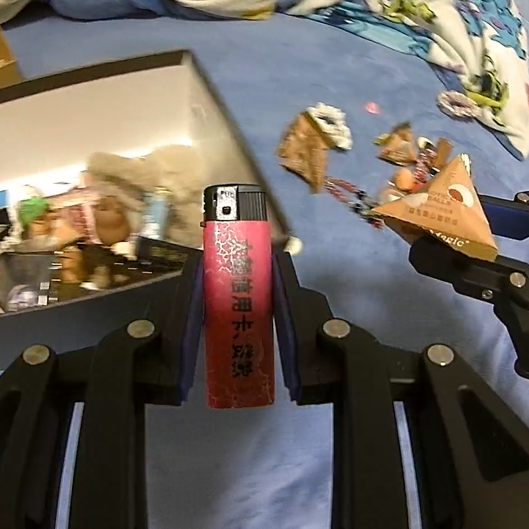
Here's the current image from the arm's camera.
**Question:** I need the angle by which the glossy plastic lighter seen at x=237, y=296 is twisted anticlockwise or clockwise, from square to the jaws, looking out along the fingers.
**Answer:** Anticlockwise by 4°.

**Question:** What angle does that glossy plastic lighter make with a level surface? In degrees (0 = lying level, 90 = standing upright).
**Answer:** 22°.

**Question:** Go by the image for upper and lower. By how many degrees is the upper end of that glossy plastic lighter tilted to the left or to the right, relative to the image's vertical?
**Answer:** To the left by 3°.

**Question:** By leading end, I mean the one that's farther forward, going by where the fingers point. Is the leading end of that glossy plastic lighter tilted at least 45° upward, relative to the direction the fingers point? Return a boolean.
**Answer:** True

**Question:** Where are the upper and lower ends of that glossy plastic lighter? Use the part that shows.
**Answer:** x=231, y=184 and x=243, y=408

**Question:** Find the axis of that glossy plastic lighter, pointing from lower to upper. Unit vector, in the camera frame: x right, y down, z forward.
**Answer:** x=-0.06, y=-1.00, z=0.04

